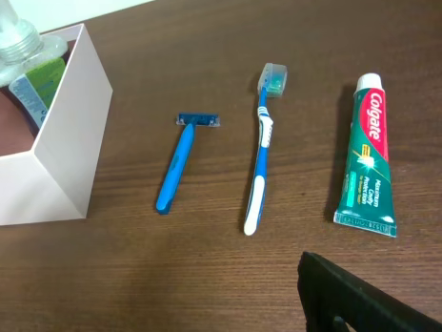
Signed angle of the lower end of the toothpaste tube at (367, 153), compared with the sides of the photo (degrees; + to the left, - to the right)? 1
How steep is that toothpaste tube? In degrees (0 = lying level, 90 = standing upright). 6 degrees.
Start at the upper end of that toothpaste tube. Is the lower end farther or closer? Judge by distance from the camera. Closer.
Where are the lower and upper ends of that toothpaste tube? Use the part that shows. (365, 233) and (369, 73)
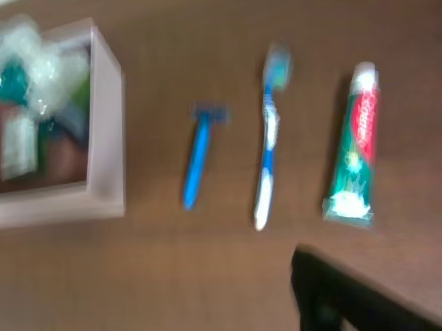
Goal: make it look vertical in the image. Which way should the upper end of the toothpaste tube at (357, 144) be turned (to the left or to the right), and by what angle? Turn it left by 8 degrees.
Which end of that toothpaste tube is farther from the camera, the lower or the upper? Upper.
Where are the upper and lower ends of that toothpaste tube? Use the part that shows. (368, 62) and (346, 222)
